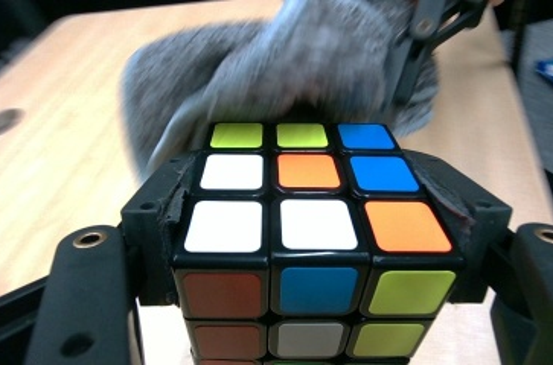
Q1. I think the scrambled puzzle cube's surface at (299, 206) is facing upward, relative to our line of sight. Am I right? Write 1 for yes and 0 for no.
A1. 1

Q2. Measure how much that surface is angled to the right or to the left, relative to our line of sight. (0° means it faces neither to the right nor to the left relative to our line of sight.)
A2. 3° right

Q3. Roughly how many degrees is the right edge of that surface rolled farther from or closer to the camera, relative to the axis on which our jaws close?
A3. 0°

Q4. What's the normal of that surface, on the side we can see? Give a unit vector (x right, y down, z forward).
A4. (-0.01, -0.76, -0.65)

